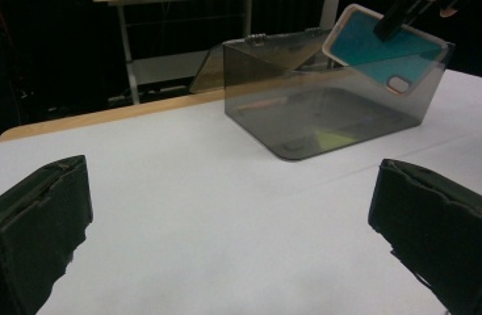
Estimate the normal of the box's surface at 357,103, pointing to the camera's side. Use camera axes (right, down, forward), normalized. [0.47, 0.50, -0.72]
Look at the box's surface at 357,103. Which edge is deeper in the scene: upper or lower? The lower edge.
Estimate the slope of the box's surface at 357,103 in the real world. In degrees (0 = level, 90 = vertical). 89°.
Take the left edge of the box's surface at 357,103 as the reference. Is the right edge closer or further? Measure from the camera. Further.
